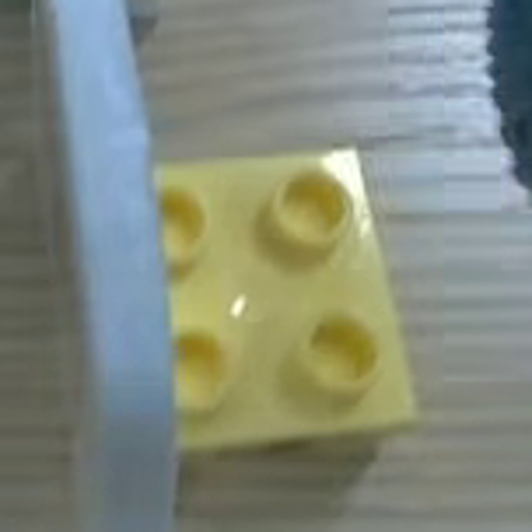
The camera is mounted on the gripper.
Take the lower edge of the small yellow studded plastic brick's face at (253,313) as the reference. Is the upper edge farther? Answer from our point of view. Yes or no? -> yes
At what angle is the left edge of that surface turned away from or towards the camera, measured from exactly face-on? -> 3° towards the camera
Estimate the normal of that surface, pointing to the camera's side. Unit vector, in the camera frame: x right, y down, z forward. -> [0.05, -0.20, -0.98]
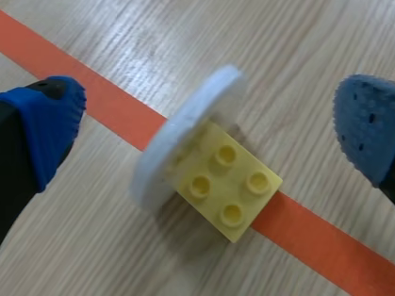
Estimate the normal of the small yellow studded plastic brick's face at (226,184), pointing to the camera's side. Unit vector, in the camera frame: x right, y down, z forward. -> [-0.04, -0.10, -0.99]
